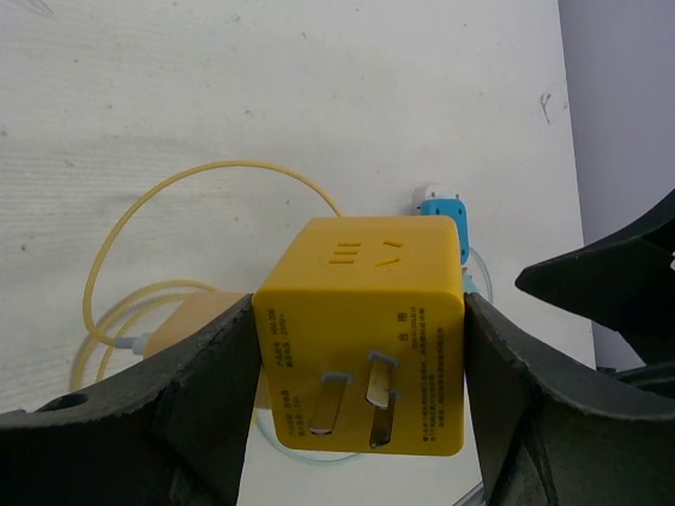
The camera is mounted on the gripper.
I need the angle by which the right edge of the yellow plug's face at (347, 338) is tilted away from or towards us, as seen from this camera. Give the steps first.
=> Normal (right, down, forward): [-0.21, 0.32, -0.93]
Result: Towards us by 12 degrees
